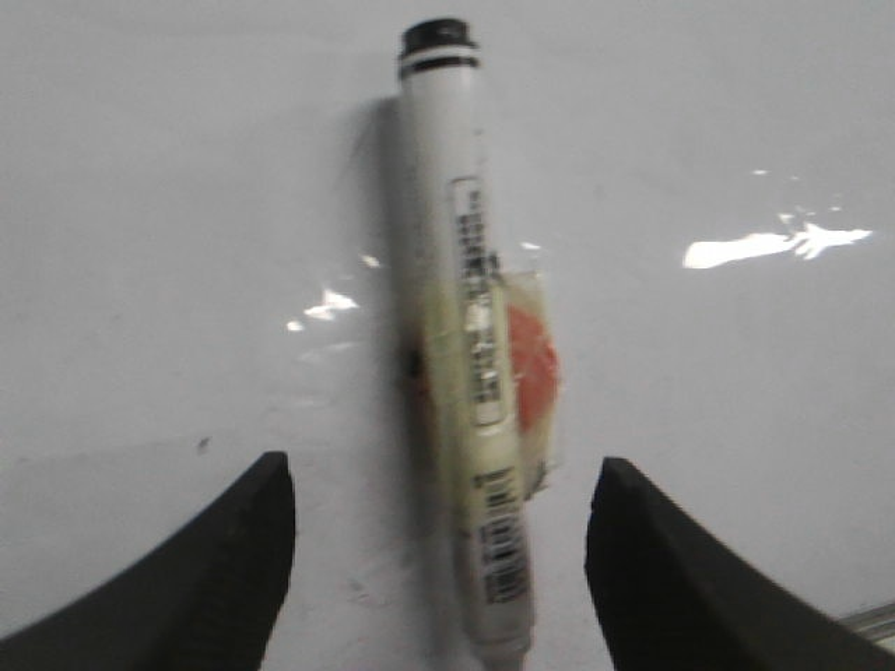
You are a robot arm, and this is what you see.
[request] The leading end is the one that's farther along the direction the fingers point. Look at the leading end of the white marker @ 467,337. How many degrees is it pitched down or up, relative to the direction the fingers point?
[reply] 69° up
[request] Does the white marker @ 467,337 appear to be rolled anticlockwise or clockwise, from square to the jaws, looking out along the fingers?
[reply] Anticlockwise
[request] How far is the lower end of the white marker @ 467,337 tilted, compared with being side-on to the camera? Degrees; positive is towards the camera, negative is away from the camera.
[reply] -3
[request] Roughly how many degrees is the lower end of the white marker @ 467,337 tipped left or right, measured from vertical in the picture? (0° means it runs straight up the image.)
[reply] 7° right
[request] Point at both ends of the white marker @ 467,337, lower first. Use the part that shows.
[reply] 510,670 and 426,21
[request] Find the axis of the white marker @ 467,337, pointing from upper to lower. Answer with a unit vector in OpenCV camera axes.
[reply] (0.13, 0.99, 0.04)
